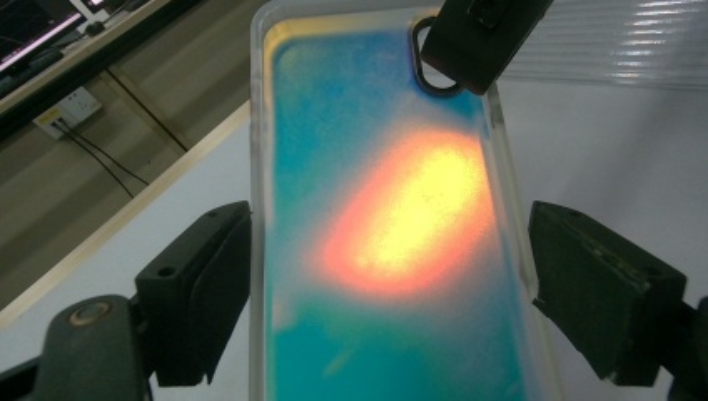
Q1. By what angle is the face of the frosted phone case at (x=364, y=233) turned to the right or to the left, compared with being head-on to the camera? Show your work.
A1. Normal (right, down, forward): x=0.02, y=-0.25, z=-0.97
Result: right by 3 deg

